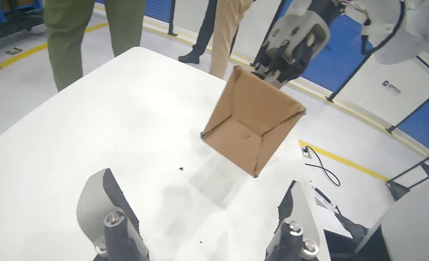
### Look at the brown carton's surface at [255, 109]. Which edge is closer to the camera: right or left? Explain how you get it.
Normal (right, down, forward): x=-0.46, y=0.23, z=-0.86
Result: Right.

